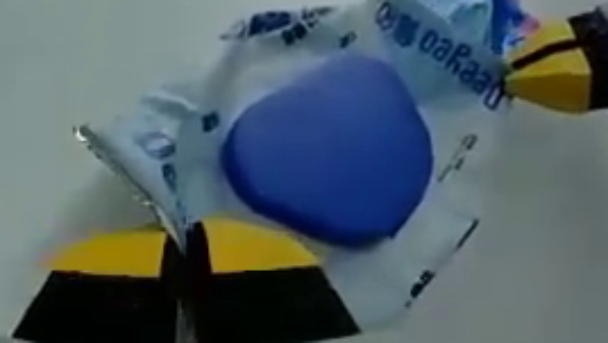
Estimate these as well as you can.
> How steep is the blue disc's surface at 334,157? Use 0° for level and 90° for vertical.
6°
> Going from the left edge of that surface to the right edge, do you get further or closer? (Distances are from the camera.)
Further
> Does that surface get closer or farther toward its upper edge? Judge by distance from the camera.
Farther
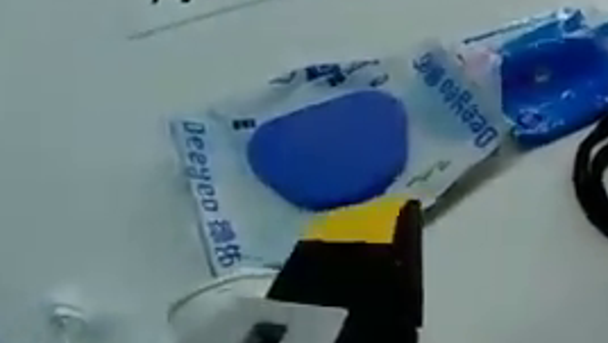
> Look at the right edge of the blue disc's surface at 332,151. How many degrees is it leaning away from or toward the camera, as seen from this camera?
6° toward
